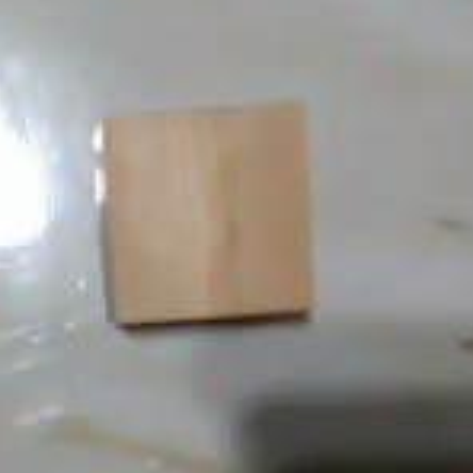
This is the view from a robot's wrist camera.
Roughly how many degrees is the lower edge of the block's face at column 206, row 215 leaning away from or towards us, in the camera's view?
0 deg
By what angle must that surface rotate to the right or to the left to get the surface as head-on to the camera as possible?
turn it 4 deg left
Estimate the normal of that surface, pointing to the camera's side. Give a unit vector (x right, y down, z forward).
[0.09, 0.02, -1.00]
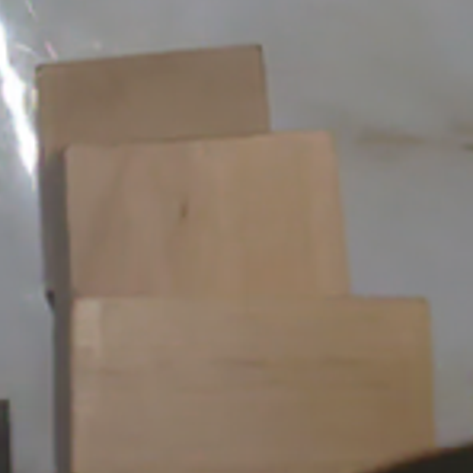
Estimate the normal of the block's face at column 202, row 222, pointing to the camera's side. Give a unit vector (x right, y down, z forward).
[0.12, -0.08, -0.99]
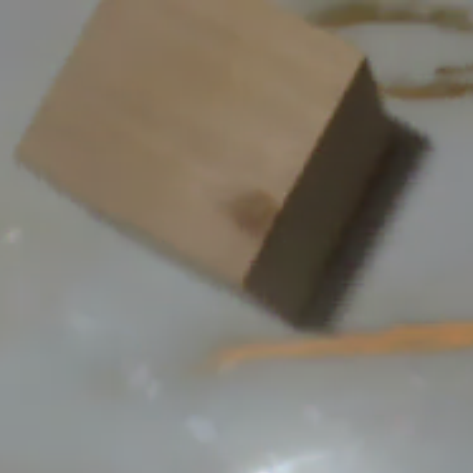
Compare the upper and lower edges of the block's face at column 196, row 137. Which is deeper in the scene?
upper
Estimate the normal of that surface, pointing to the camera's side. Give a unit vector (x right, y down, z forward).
[-0.25, -0.23, -0.94]
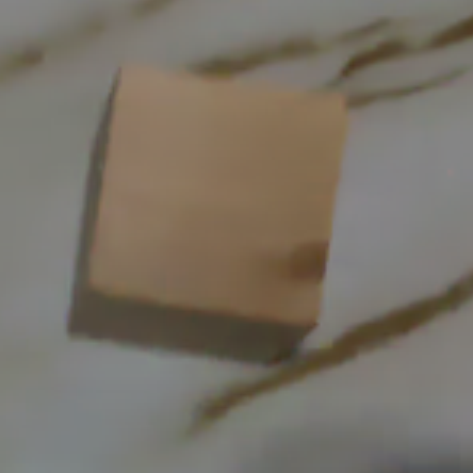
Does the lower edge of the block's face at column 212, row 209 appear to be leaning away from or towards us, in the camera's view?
towards
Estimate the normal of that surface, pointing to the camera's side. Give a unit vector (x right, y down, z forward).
[0.21, -0.26, -0.94]
